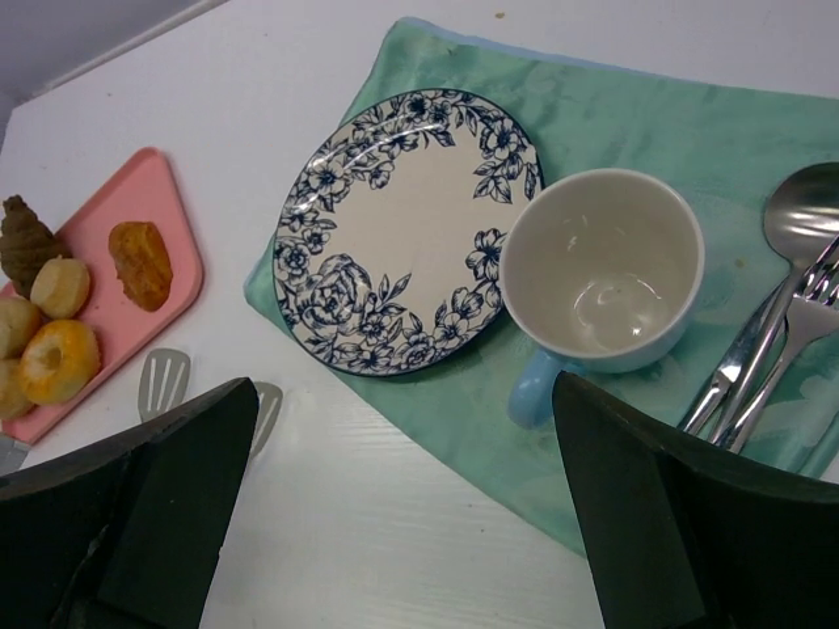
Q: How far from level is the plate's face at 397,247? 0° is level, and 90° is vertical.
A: 1°
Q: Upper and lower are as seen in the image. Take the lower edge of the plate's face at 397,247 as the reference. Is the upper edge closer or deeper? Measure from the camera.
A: deeper
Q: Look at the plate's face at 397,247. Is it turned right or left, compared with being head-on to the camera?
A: left
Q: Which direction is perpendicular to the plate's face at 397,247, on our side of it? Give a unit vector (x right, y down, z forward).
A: x=-0.45, y=-0.26, z=-0.85
